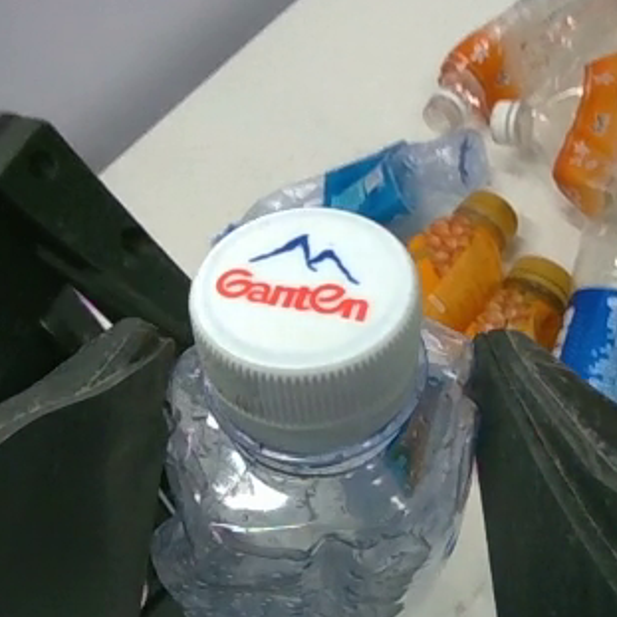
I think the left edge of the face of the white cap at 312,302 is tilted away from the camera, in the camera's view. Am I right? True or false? True
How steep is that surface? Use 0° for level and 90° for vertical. 15°
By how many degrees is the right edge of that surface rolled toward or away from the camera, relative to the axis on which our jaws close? 7° toward
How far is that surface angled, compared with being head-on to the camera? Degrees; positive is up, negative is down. 37
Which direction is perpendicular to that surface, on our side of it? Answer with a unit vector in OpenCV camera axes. (-0.15, -0.60, -0.79)
